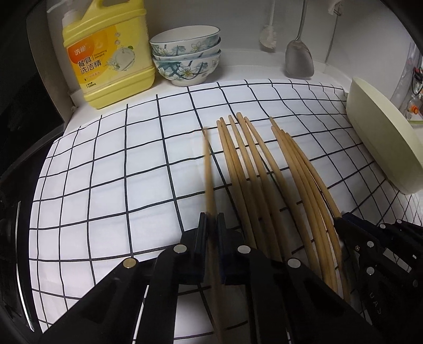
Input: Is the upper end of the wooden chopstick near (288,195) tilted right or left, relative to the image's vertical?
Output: left
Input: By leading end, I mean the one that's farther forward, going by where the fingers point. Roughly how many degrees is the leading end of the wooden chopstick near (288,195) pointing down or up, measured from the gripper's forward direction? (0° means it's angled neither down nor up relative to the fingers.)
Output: 43° up
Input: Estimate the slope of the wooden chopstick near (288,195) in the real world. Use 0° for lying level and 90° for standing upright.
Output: 0°
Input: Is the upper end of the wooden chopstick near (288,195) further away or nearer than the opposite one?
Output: further away
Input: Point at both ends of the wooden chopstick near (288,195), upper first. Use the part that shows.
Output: (245,117) and (318,278)
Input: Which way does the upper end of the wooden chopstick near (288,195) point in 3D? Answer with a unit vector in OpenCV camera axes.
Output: (-0.24, -0.81, 0.54)
